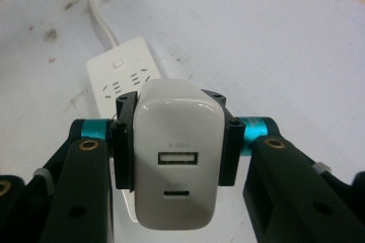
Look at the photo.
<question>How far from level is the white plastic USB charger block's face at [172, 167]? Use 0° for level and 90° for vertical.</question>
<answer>38°</answer>
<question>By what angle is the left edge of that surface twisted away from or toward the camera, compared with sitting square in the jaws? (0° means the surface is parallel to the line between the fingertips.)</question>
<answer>away from the camera by 1°</answer>
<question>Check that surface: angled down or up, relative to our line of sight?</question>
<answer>down</answer>
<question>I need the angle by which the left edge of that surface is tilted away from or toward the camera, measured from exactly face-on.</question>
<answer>toward the camera by 5°</answer>
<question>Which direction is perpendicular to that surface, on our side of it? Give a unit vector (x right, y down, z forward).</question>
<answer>[0.12, 0.27, -0.95]</answer>
